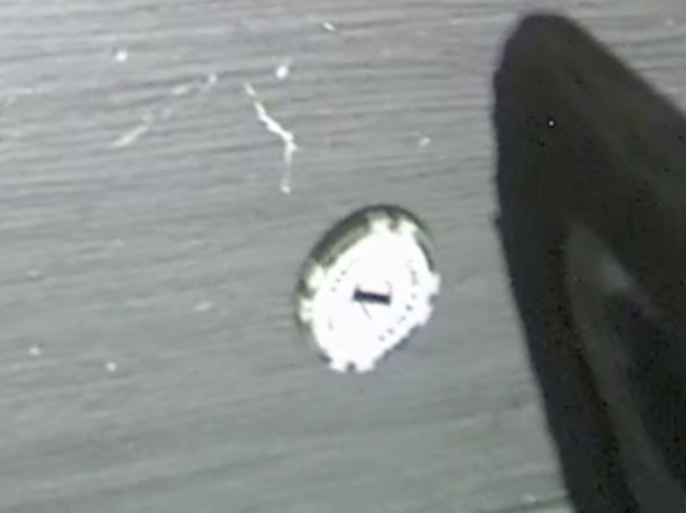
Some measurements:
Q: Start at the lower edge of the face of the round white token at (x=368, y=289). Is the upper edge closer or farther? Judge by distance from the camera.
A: Closer
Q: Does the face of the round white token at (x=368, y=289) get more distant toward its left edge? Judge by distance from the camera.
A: No
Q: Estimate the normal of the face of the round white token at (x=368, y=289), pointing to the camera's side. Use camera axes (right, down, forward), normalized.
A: [0.51, 0.60, -0.61]
